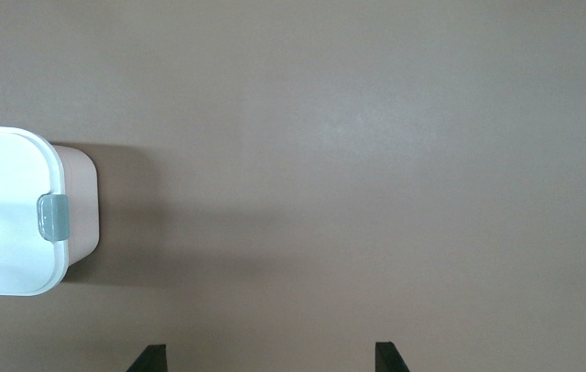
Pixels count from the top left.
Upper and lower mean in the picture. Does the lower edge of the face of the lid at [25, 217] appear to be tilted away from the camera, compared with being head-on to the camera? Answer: yes
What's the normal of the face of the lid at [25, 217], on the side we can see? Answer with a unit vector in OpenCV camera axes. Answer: x=-0.01, y=0.08, z=-1.00
